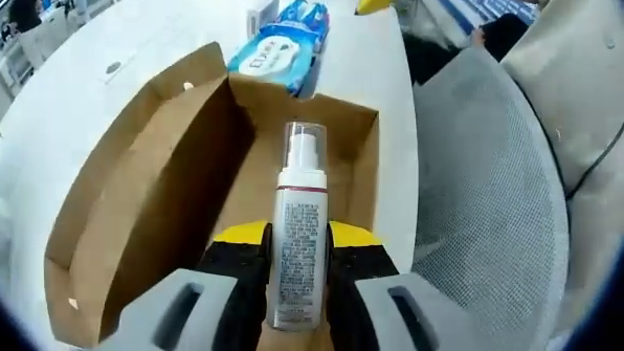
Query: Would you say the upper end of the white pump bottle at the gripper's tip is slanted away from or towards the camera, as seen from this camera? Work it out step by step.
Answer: Ends: upper x=305, y=122; lower x=294, y=331
Axis, lower to upper (right, down, forward): [0.03, -0.93, 0.36]
Result: away from the camera
